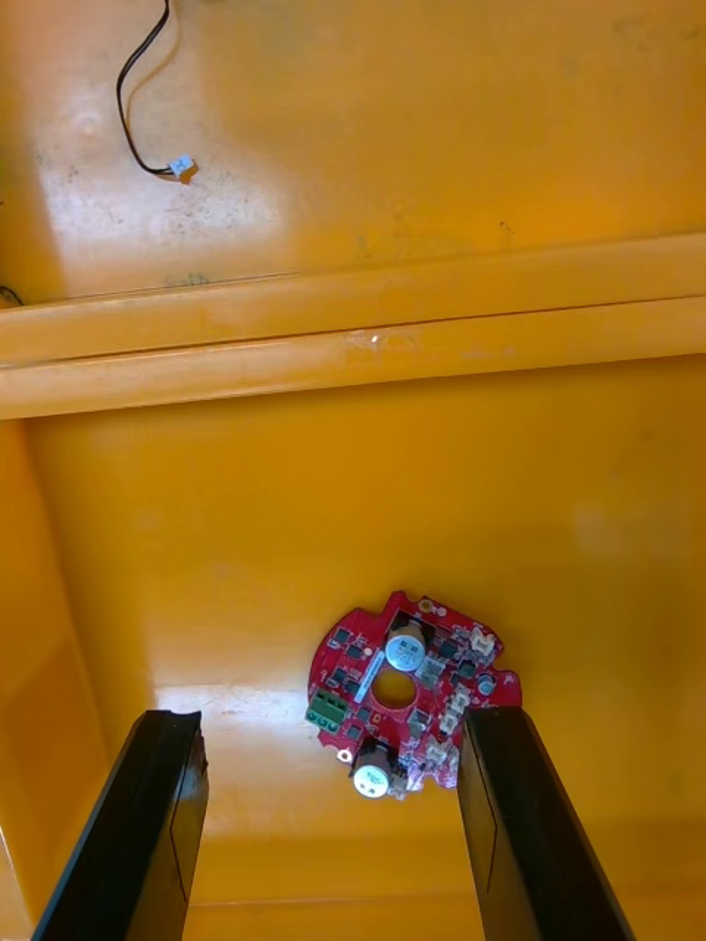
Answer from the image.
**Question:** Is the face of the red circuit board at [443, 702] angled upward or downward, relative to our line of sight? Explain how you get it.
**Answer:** Normal (right, down, forward): x=-0.19, y=0.19, z=-0.96
Result: down

